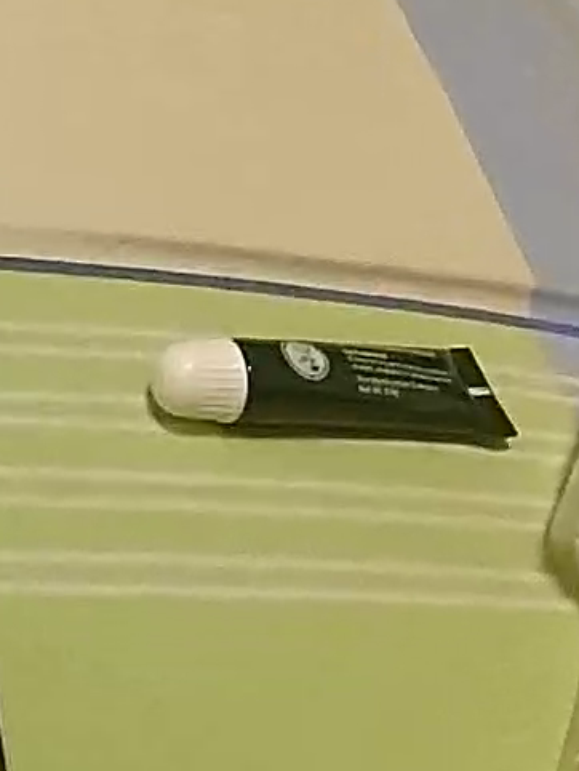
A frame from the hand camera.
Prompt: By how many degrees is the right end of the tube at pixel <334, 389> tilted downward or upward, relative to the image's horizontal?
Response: 5° down

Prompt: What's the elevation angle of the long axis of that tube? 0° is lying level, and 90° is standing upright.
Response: 6°

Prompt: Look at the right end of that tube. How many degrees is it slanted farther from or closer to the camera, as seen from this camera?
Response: 36° farther

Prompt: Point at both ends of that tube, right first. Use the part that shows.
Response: <515, 408> and <151, 376>

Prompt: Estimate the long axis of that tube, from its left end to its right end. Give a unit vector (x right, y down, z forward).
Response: x=0.84, y=0.04, z=0.54

